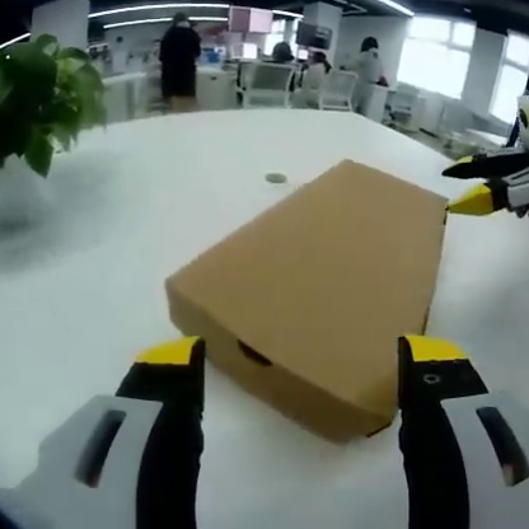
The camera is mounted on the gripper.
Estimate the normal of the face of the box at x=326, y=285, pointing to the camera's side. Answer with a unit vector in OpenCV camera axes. [0.05, -0.71, -0.70]
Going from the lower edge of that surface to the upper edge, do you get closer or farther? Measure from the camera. farther
